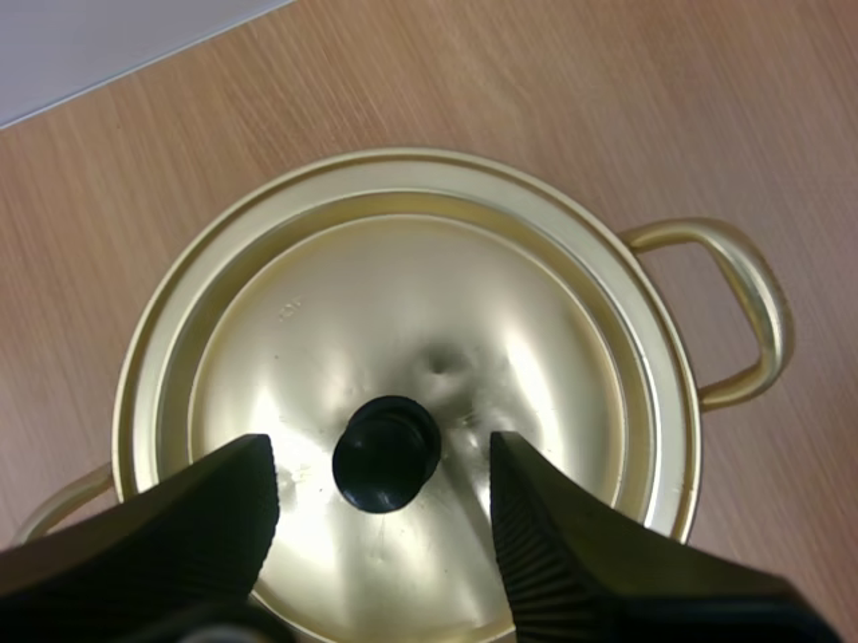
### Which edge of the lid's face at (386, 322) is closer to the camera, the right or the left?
The right edge.

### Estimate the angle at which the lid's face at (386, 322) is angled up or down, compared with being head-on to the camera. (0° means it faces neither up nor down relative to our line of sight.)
5 degrees up.

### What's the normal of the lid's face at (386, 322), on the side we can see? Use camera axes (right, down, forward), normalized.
(-0.13, -0.08, -0.99)

